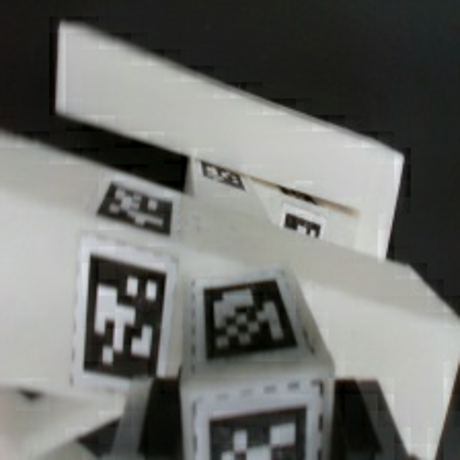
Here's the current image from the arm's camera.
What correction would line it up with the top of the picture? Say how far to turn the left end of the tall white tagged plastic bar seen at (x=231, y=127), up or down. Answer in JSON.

{"turn": "down", "degrees": 20}

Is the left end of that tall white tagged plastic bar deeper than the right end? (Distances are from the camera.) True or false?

false

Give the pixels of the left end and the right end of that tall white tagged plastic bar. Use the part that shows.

(x=57, y=63) and (x=398, y=187)

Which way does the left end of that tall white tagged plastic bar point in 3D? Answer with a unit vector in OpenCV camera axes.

x=-0.97, y=-0.16, z=-0.21

